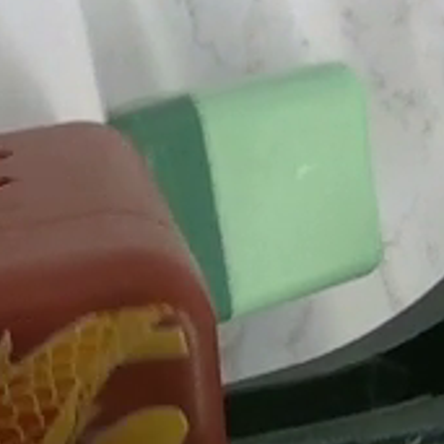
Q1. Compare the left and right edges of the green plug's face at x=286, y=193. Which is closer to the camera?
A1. left

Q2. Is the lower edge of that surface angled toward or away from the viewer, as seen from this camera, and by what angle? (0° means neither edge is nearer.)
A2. 4° away

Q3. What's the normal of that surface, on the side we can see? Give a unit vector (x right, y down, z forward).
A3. x=0.51, y=0.08, z=-0.85

